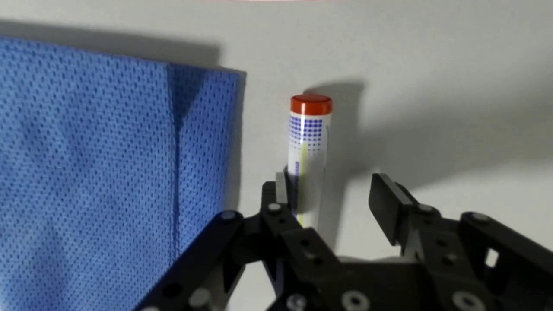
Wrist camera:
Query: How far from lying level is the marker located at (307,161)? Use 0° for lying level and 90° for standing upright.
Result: 3°
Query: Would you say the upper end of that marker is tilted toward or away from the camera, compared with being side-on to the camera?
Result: toward
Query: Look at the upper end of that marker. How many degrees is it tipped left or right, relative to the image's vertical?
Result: right by 2°
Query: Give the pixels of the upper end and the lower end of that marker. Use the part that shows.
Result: (309,93) and (305,228)
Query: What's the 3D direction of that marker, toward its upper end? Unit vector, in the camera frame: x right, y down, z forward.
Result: (-0.01, -0.91, -0.41)
